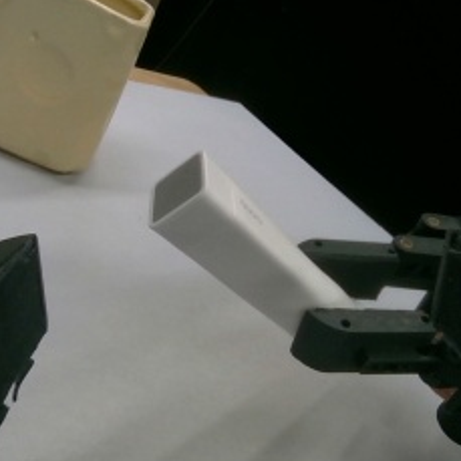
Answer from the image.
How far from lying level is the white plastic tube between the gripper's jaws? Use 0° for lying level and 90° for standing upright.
19°
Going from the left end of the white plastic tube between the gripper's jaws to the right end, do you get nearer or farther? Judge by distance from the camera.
Farther
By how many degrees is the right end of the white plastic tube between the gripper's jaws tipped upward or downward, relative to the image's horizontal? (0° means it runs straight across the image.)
Down by 39°
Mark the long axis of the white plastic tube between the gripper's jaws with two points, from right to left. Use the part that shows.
(338, 325) and (160, 180)
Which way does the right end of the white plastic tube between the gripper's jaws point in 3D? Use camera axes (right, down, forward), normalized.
x=0.64, y=0.53, z=0.55
